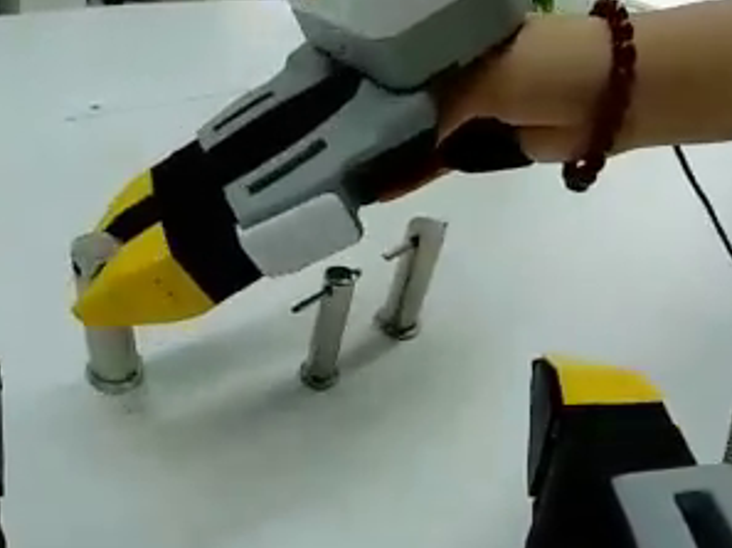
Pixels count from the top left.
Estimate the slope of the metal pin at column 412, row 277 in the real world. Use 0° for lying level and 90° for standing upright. 90 degrees
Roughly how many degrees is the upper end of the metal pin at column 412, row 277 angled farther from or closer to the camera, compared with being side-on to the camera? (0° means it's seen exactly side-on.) 35 degrees closer
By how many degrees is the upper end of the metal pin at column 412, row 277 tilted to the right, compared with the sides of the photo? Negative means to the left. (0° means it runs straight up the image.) 17
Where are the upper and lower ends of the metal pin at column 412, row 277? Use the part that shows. column 430, row 217 and column 392, row 337
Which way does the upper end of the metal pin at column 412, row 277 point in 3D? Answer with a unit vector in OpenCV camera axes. [0.19, -0.79, -0.58]
